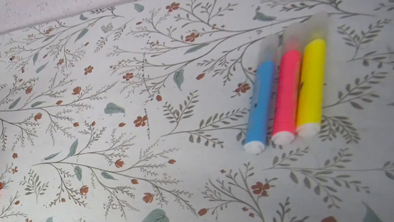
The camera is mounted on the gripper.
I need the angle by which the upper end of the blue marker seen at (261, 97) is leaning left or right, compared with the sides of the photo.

Right by 8°

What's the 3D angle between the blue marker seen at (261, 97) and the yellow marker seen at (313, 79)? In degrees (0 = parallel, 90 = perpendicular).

1°

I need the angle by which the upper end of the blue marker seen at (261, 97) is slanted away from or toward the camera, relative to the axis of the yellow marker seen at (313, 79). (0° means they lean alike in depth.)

0°

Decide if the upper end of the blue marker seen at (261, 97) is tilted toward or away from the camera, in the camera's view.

Away from the camera

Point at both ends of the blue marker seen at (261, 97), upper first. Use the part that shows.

(270, 34) and (253, 153)

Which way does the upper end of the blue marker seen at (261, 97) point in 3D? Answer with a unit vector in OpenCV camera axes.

[0.11, -0.74, 0.66]

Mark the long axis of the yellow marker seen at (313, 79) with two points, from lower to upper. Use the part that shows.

(307, 137) and (319, 13)

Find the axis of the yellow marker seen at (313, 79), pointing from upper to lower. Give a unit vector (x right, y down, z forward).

[-0.13, 0.74, -0.66]

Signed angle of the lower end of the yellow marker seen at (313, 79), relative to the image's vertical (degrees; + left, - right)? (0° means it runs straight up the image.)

6

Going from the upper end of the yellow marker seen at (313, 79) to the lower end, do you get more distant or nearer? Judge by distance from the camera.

Nearer

